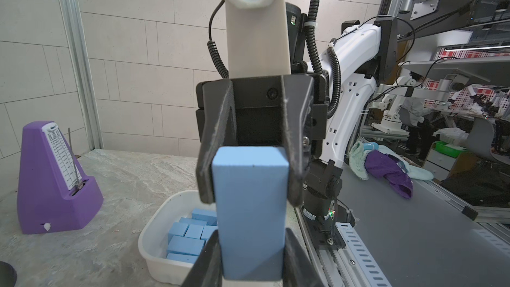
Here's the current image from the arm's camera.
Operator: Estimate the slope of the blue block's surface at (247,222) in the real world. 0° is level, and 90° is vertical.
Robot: 87°
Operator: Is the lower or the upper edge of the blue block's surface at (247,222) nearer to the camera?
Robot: upper
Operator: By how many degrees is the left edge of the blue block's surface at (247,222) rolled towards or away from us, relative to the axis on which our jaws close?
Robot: 2° away
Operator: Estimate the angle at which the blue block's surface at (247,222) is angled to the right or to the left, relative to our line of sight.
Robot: 4° left
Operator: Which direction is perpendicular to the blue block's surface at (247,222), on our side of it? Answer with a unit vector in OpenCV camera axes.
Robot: (-0.02, 0.35, -0.94)
